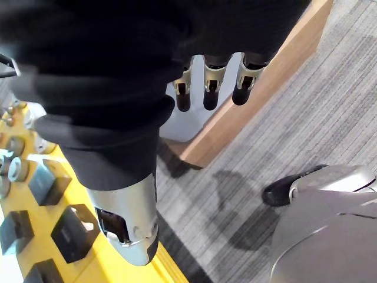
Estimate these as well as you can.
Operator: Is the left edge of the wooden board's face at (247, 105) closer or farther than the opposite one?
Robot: Closer
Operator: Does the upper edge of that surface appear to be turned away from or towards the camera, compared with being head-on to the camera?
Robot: Towards
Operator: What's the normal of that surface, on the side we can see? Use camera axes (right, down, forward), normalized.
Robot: x=0.63, y=0.61, z=-0.47
